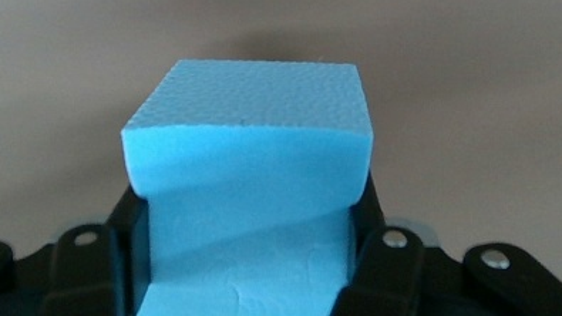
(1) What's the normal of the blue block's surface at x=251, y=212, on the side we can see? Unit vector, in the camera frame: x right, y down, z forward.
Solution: [-0.04, 0.46, -0.89]
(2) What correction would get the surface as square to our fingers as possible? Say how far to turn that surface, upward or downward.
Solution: Turn it upward by 4°
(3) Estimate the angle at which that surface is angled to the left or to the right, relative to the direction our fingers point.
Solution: To the left by 1°
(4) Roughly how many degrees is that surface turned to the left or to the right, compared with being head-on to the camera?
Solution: To the left by 6°
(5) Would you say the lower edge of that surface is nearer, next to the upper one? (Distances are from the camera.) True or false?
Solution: False
